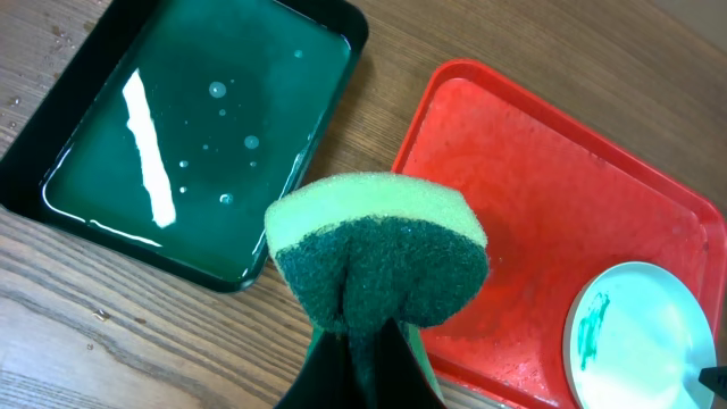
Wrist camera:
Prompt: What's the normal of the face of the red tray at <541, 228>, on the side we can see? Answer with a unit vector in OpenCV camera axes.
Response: x=0.24, y=-0.16, z=-0.96

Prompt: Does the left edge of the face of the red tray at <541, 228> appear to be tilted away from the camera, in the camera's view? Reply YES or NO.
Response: NO

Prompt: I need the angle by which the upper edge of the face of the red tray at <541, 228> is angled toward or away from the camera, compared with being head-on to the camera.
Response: away by 8 degrees

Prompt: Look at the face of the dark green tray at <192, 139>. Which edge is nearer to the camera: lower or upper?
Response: lower

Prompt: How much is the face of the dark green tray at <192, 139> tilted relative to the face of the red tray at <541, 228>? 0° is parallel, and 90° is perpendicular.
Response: 1 degree

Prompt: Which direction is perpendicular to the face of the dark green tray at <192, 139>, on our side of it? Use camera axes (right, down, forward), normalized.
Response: x=0.24, y=-0.17, z=-0.96

